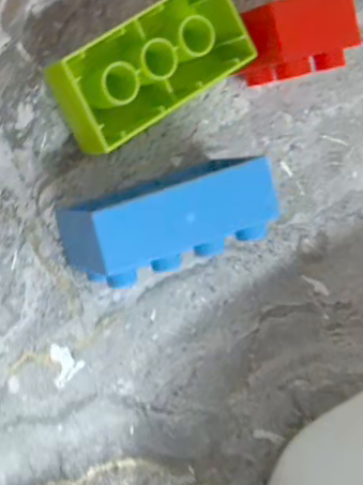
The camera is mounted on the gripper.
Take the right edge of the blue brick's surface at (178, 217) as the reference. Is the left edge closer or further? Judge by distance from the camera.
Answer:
Closer.
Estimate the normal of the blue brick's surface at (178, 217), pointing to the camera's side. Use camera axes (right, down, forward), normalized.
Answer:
x=0.51, y=0.06, z=-0.86
